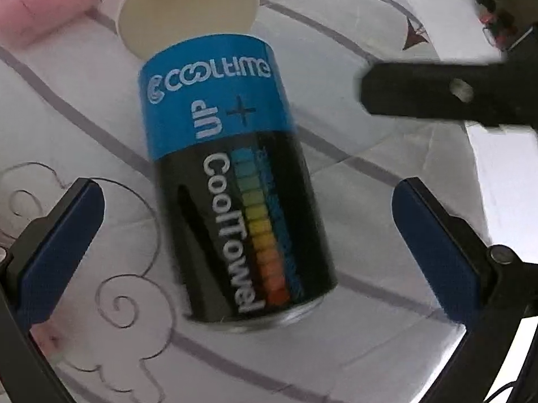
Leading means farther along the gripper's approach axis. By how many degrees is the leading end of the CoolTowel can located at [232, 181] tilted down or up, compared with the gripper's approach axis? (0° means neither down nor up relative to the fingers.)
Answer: 51 degrees up
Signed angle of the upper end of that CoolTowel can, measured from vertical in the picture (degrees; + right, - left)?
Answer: -12
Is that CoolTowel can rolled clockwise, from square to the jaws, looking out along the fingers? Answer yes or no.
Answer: No
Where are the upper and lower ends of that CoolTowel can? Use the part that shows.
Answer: [202, 35] and [266, 324]
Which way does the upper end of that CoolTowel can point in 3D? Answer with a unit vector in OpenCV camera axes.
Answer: (-0.23, -0.97, 0.04)
